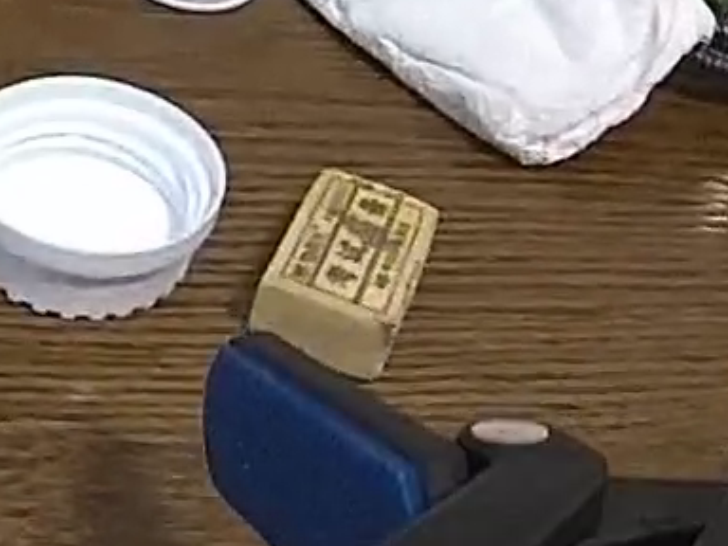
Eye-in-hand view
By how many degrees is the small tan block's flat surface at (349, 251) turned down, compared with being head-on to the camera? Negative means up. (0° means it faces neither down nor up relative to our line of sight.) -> -48
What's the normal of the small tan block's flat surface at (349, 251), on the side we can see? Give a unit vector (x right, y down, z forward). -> (0.25, -0.72, -0.65)
